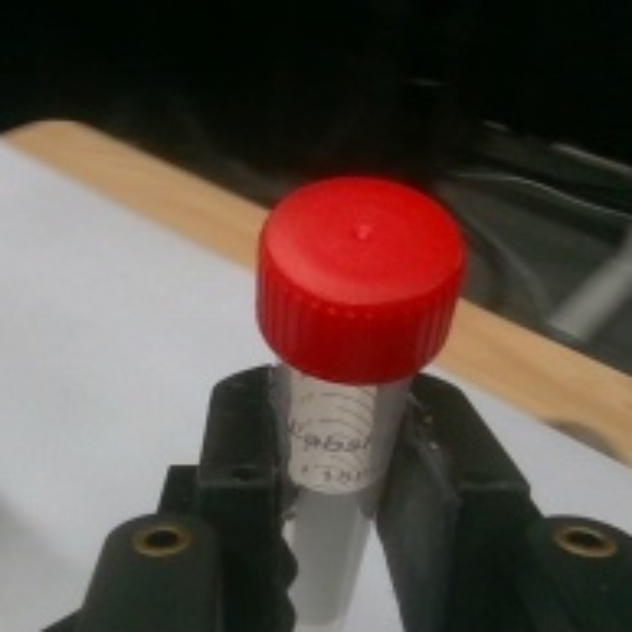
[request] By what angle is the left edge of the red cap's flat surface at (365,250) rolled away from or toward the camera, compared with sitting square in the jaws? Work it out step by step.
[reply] Normal (right, down, forward): x=0.02, y=-0.69, z=-0.73
Line between the fingertips: x=1.00, y=0.01, z=0.08
Result: Away from the camera by 2°.
